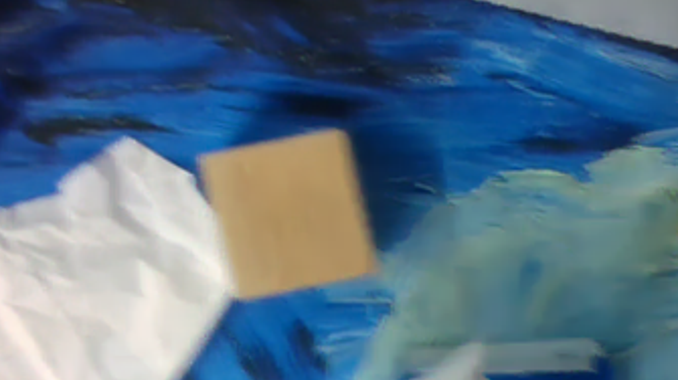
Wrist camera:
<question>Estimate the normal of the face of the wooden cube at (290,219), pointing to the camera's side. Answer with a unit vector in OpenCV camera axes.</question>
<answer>[-0.06, 0.04, -1.00]</answer>
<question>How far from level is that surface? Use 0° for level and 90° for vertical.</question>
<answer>2 degrees</answer>
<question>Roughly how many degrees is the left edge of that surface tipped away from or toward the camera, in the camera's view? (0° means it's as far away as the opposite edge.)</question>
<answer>away by 7 degrees</answer>
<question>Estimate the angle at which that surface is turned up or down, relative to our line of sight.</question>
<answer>down by 4 degrees</answer>
